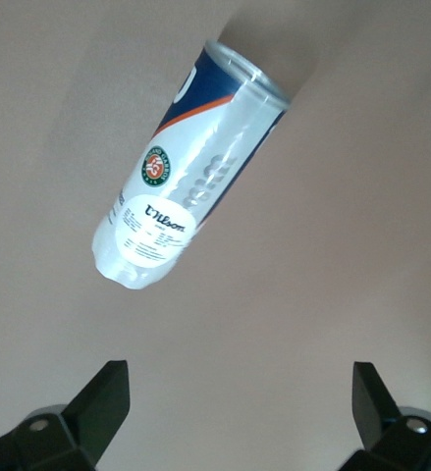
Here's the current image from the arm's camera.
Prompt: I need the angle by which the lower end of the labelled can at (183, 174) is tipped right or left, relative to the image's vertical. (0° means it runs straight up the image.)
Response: left by 33°

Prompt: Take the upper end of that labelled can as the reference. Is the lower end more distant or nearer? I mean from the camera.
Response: more distant

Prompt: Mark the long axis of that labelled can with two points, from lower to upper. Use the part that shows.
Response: (115, 281) and (253, 64)

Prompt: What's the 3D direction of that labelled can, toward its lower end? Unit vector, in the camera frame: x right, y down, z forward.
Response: x=-0.53, y=0.71, z=0.46

